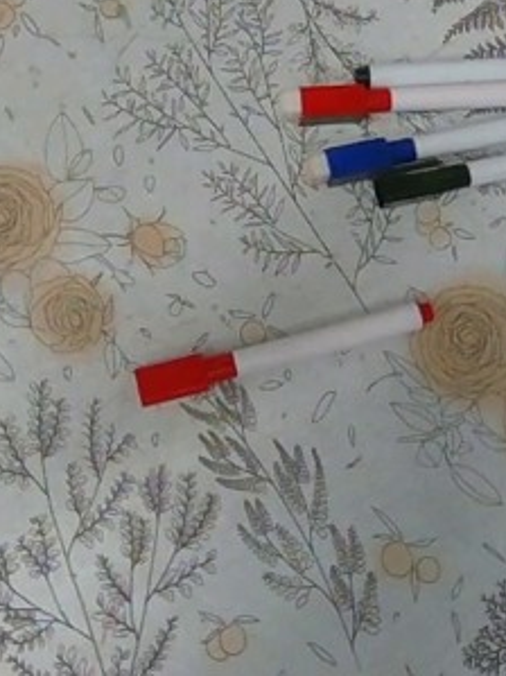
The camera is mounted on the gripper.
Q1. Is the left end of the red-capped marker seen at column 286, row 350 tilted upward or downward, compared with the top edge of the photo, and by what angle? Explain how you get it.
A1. Ends: left column 137, row 389; right column 433, row 312
Result: down by 15°

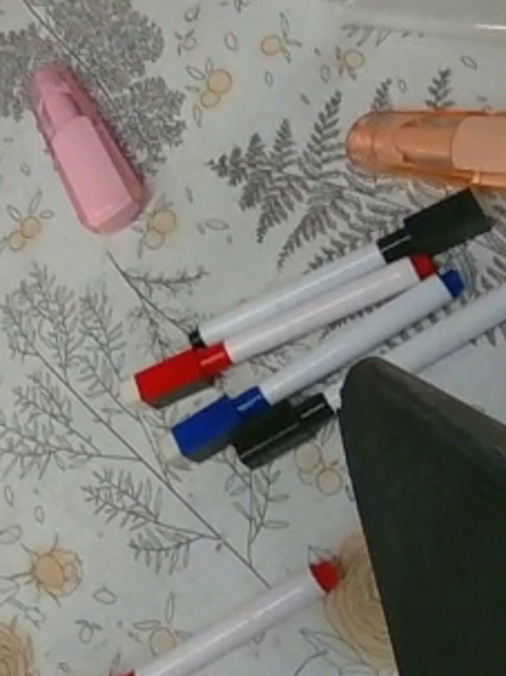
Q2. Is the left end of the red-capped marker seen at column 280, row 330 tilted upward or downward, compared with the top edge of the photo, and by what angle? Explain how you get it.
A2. Ends: left column 137, row 394; right column 431, row 261
Result: down by 24°

